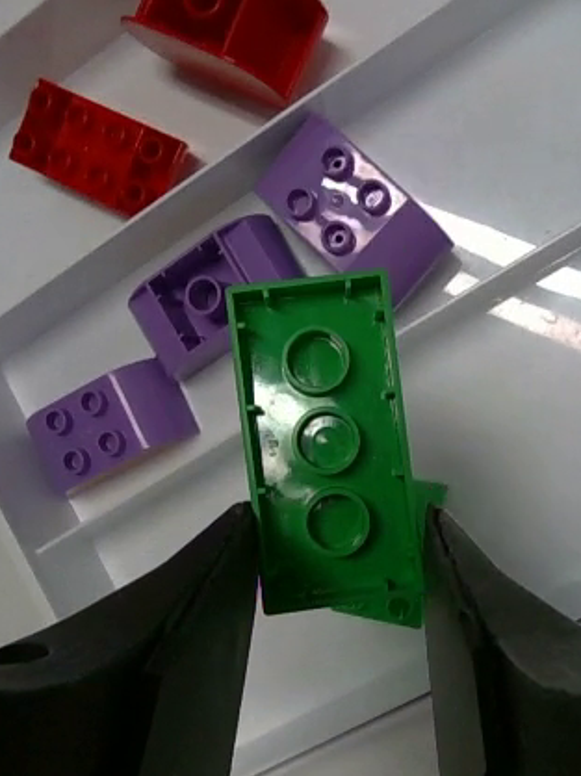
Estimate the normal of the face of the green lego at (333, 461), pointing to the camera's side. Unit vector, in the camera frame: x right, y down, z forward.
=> [-0.14, -0.12, -0.98]
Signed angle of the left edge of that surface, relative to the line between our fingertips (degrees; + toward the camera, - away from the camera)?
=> -2
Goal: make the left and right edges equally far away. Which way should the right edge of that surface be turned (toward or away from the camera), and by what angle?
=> Turn it away from the camera by 5 degrees.
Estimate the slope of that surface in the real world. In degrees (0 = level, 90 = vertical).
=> 13 degrees.
